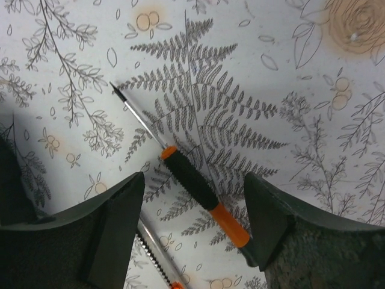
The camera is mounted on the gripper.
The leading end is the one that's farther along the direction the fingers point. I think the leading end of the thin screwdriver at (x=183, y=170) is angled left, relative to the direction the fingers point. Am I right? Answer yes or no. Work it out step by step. Ends: upper (x=110, y=82); lower (x=260, y=262)
Axis, lower to upper (right, down, forward): x=-0.64, y=-0.77, z=-0.01
Fingers: x=0.01, y=-0.76, z=0.65
Result: Yes
